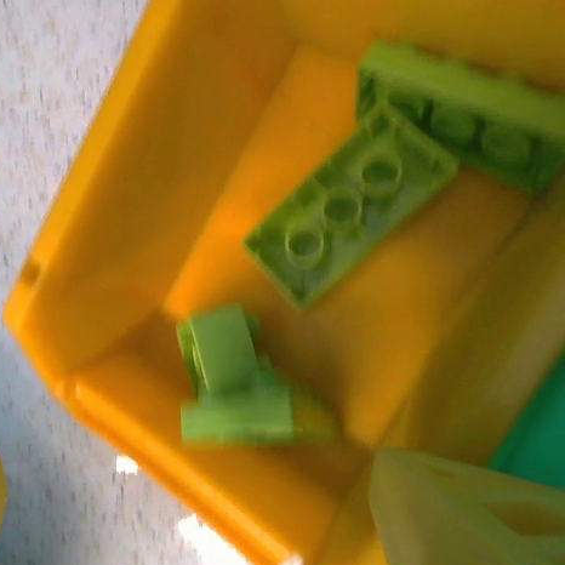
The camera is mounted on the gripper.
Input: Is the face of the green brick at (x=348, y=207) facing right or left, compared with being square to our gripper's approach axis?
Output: Left.
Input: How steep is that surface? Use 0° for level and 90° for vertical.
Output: 4 degrees.
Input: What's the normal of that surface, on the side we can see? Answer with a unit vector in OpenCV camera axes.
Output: x=-0.17, y=-0.03, z=-0.99
